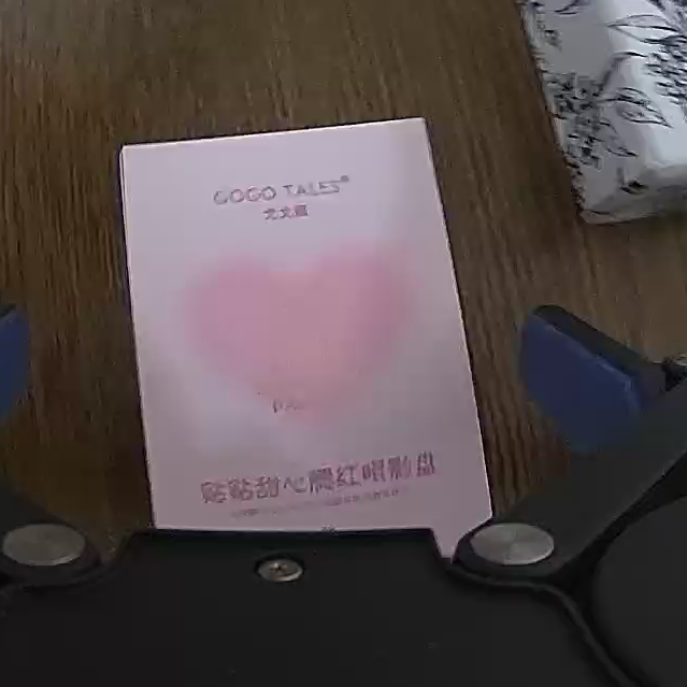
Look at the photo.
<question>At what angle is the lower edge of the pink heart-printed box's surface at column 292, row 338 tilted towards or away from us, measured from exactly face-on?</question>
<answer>7° towards</answer>
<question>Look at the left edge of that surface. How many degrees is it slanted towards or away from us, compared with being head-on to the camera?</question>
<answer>4° towards</answer>
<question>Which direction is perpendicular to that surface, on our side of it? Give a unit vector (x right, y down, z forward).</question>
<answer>x=0.14, y=-0.11, z=-0.98</answer>
